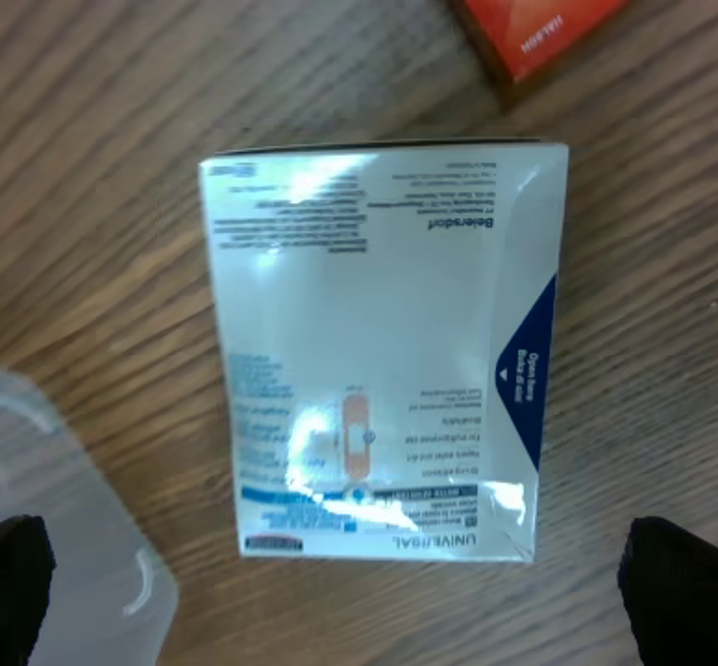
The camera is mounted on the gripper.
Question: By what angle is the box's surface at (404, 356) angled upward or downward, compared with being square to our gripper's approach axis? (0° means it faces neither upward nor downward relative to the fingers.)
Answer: 6° up

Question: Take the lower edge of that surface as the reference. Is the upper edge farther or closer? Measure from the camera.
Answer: Closer

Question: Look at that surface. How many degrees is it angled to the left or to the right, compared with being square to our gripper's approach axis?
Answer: 1° left

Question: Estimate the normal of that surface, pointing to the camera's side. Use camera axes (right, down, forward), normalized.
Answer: x=0.02, y=0.32, z=-0.95

